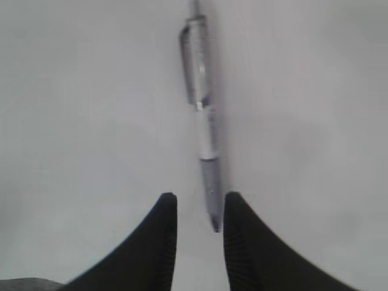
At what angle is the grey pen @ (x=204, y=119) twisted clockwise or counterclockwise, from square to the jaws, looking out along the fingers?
CCW by 8 degrees
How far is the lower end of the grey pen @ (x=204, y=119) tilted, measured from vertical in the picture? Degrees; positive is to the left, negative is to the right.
-7
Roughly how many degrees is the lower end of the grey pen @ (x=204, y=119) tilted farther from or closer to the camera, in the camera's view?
farther by 11 degrees
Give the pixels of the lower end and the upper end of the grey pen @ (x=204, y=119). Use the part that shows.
(x=218, y=231) and (x=190, y=0)
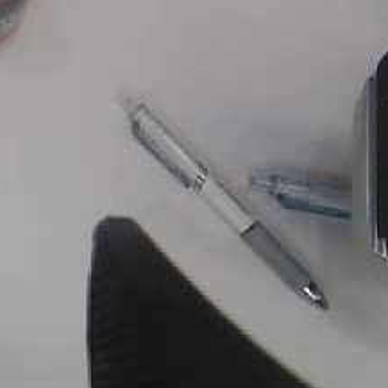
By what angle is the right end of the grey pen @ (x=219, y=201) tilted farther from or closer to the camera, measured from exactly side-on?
farther by 7 degrees
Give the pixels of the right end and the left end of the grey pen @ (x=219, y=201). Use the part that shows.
(x=329, y=307) and (x=121, y=105)
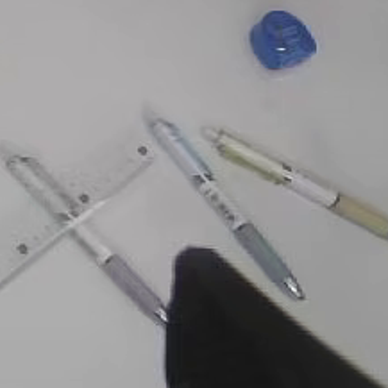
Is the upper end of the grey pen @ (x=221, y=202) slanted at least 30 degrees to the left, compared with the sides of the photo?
yes
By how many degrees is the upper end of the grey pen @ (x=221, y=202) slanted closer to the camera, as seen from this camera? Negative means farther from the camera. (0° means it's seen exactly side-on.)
0
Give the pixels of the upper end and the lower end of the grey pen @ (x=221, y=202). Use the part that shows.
(x=148, y=112) and (x=300, y=300)
